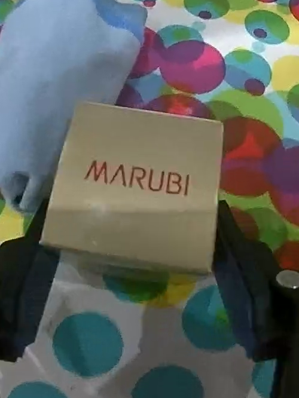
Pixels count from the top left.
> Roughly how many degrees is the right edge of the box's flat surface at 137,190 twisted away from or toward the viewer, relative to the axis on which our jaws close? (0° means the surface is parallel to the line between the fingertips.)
toward by 1 deg
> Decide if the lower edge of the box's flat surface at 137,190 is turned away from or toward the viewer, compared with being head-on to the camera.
toward
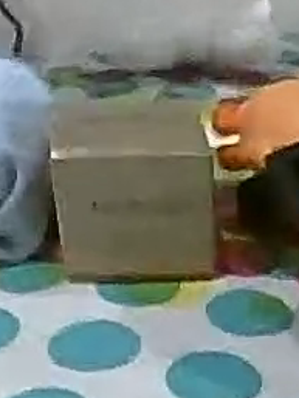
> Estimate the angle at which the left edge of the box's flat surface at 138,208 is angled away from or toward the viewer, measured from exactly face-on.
toward by 1 deg
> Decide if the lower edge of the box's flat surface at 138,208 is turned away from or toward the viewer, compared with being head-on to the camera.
away
